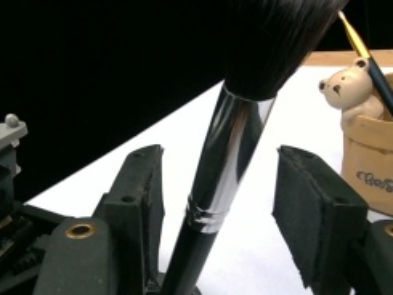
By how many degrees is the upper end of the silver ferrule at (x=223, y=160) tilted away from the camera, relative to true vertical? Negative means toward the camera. -10
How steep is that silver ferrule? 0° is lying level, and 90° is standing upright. 54°
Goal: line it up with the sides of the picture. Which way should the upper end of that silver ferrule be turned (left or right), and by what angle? turn it 20° left
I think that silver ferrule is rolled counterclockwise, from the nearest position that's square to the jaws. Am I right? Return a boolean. false
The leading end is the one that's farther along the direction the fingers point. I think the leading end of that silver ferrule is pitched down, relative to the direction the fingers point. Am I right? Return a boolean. true
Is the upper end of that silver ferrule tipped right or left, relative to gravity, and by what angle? 35° right
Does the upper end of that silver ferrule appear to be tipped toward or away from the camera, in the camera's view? toward
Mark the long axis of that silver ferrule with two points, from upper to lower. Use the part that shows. (x=250, y=90) and (x=197, y=230)
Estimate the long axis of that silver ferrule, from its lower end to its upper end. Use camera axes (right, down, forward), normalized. x=0.25, y=-0.82, z=-0.51
